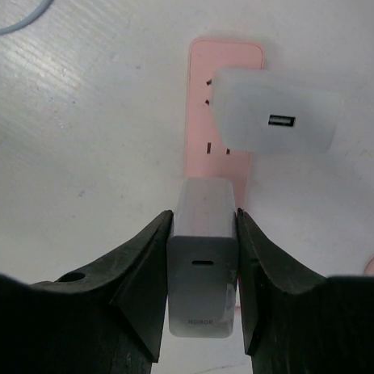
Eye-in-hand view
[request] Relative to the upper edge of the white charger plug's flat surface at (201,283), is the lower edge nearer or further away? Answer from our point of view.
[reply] Further away.
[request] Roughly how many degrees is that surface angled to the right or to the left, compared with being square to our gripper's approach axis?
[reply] 3° right.
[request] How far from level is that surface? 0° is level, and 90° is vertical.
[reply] 8°.
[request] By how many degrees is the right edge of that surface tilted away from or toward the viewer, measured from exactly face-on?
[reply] 0°.
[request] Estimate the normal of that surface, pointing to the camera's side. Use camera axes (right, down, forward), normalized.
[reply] [-0.05, 0.37, -0.93]
